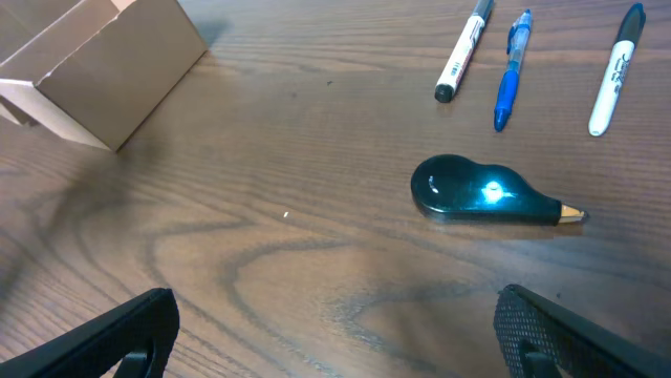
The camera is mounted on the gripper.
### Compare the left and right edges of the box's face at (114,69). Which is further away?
right

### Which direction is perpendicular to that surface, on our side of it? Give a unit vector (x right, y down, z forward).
[0.88, 0.25, -0.39]

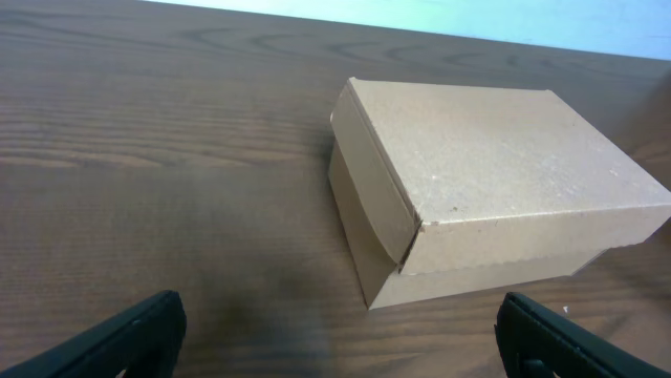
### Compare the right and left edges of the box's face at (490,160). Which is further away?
right

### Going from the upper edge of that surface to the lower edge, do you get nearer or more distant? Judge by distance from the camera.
nearer

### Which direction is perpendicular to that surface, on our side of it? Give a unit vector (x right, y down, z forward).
[0.19, -0.68, -0.71]

